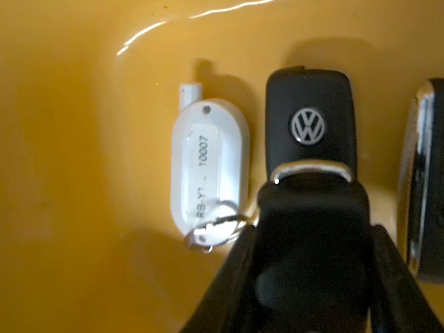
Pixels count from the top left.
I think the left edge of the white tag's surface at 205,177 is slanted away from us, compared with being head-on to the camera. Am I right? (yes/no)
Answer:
yes
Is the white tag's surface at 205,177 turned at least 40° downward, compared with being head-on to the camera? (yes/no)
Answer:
no
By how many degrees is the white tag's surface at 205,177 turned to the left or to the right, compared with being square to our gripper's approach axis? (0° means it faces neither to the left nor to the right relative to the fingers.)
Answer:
3° left
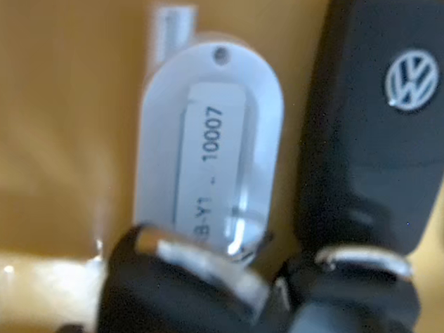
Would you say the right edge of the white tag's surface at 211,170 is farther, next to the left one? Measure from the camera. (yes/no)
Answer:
yes
